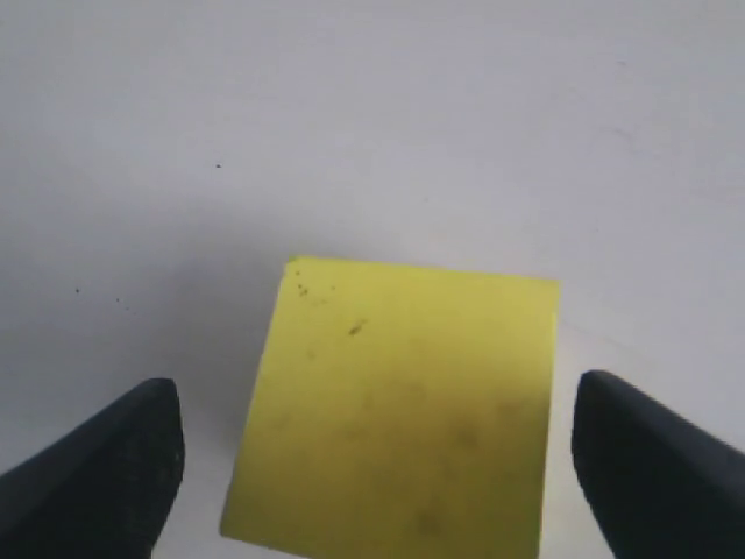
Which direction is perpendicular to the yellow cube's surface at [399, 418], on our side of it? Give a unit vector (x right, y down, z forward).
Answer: (-0.23, -0.32, -0.92)
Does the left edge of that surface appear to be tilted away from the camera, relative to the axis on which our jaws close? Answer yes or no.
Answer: yes
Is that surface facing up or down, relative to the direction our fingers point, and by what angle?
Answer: 42° up
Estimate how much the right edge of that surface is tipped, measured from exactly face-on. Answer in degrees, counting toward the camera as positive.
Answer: 11
